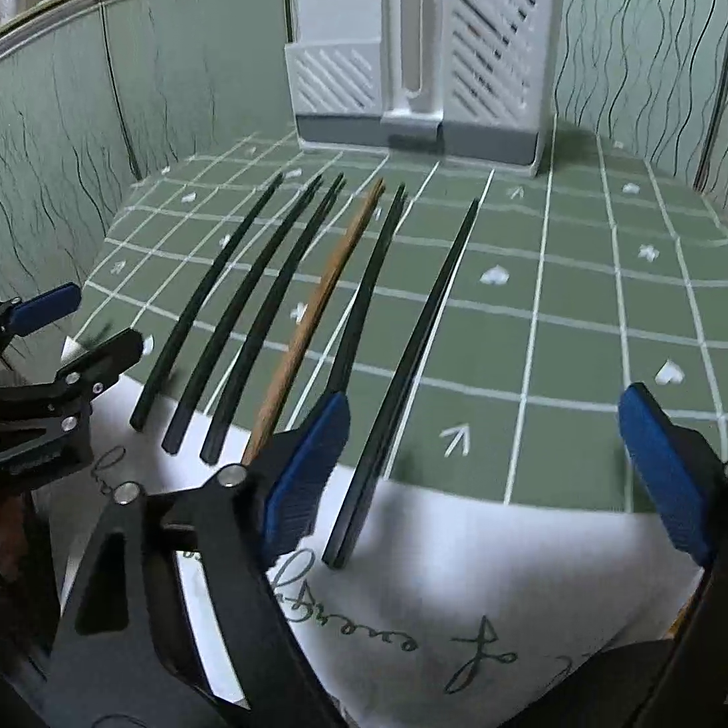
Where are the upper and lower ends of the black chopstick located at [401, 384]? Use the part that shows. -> [477, 200] and [333, 568]
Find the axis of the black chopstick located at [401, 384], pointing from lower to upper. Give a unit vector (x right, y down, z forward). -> x=0.38, y=-0.78, z=0.49
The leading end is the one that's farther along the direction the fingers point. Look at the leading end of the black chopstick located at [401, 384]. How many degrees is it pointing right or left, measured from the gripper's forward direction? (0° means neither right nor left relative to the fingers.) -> Right by 13 degrees.
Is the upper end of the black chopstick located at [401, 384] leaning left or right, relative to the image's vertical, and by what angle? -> Right by 21 degrees.
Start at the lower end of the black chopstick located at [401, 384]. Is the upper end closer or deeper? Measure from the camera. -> Deeper.
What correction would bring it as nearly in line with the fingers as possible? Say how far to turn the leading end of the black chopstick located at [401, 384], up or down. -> Turn it down by 29 degrees.
